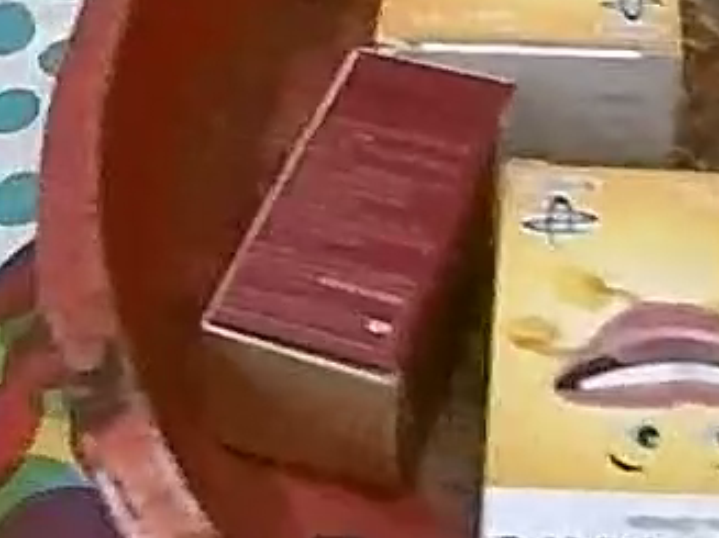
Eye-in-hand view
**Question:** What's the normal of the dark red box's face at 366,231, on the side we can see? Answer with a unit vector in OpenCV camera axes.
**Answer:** x=-0.05, y=-0.67, z=-0.74

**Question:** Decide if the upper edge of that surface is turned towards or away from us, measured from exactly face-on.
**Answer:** Away

